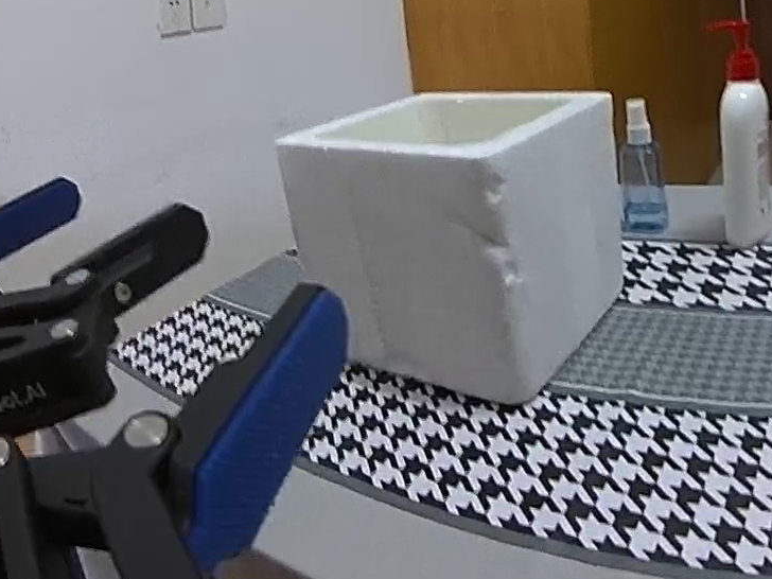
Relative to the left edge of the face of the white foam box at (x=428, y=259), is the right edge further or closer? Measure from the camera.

closer

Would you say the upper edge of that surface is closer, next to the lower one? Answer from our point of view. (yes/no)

yes

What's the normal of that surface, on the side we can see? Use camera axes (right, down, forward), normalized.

x=-0.63, y=0.43, z=-0.65

